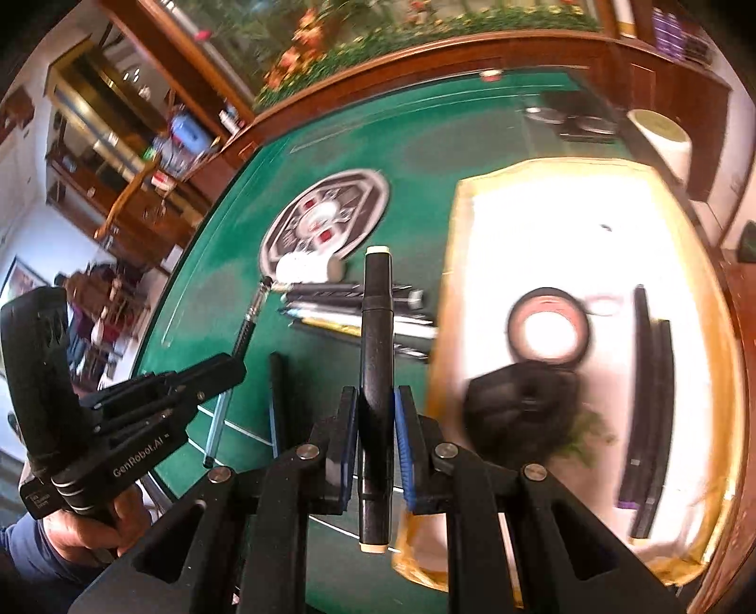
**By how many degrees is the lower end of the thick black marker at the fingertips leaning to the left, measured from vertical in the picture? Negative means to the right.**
1

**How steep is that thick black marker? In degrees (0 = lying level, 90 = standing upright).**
8 degrees.

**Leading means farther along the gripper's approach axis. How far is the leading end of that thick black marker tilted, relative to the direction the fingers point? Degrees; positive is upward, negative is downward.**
54

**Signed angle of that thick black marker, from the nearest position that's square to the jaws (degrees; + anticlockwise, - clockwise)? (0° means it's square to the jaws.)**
-1

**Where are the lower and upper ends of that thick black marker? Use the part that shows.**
(374, 553) and (378, 246)

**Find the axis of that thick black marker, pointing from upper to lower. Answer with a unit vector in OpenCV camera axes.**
(-0.01, 0.92, -0.39)

